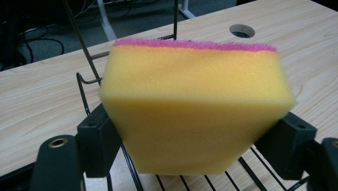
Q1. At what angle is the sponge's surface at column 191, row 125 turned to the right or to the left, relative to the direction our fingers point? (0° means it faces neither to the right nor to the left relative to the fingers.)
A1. 1° left.

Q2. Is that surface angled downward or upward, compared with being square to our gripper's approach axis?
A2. Down.

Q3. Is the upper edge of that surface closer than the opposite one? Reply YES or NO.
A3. YES

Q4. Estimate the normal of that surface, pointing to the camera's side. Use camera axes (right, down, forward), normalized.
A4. (-0.02, 0.80, -0.60)

